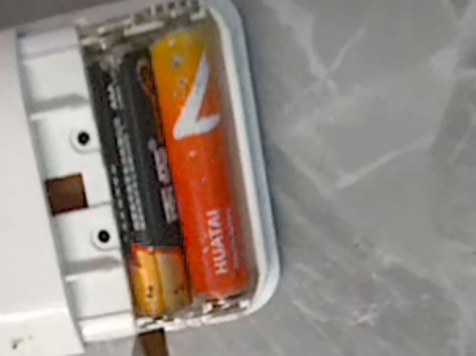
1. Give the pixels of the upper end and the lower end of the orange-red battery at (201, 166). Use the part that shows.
(176, 24) and (224, 301)
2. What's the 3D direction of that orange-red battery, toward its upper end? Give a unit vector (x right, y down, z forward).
[-0.19, -0.98, -0.07]
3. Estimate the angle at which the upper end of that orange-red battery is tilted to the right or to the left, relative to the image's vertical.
To the left by 10 degrees
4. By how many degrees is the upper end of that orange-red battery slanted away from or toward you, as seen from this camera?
Toward me by 3 degrees
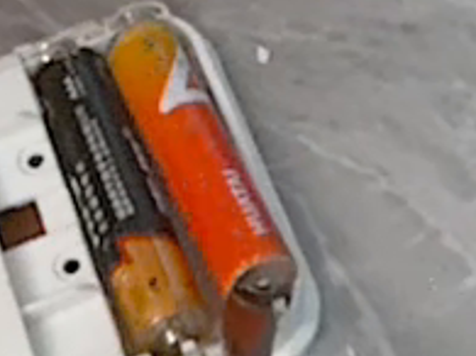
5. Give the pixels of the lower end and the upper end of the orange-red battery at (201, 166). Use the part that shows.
(270, 304) and (131, 28)
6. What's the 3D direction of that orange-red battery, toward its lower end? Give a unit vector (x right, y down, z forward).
[0.42, 0.77, -0.48]
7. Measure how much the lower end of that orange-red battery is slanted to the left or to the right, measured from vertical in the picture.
To the right by 27 degrees
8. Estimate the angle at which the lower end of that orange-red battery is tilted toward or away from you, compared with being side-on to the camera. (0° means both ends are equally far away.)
Toward me by 30 degrees
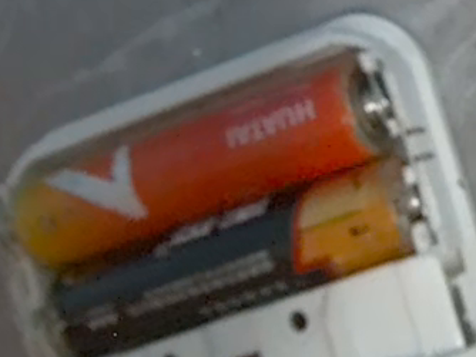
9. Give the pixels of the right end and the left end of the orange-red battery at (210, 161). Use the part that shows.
(377, 89) and (20, 243)
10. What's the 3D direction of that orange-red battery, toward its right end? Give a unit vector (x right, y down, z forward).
[0.78, -0.32, -0.54]
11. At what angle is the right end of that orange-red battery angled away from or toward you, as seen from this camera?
Toward me by 35 degrees
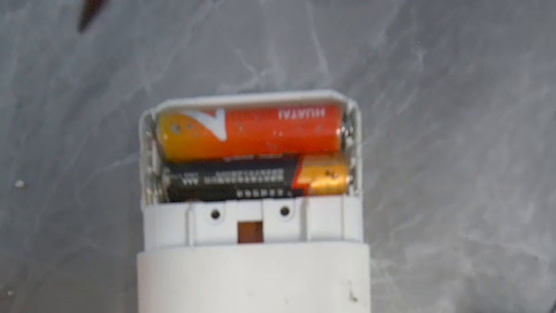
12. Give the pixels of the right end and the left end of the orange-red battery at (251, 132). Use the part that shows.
(343, 129) and (157, 136)
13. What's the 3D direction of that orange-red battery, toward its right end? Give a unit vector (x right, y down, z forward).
[1.00, -0.02, -0.02]
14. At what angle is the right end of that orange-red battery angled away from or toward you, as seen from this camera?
Toward me by 5 degrees
